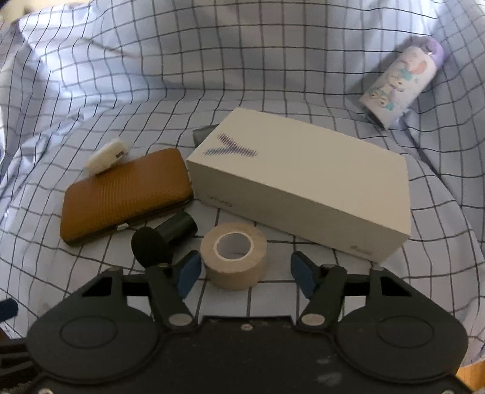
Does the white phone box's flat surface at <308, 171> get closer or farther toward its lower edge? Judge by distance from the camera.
Closer
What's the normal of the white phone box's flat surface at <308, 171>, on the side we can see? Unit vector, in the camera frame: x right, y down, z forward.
[-0.04, -0.60, -0.80]
